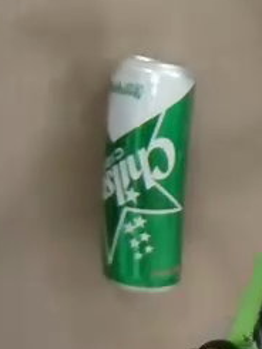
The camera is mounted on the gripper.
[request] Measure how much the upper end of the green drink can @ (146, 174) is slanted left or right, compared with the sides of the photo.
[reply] right by 4°
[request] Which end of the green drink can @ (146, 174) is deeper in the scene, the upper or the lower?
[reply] lower
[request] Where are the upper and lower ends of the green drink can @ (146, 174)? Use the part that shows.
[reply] (159, 59) and (142, 290)
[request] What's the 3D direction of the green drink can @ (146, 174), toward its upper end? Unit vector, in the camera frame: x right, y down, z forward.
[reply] [0.09, -0.98, -0.20]
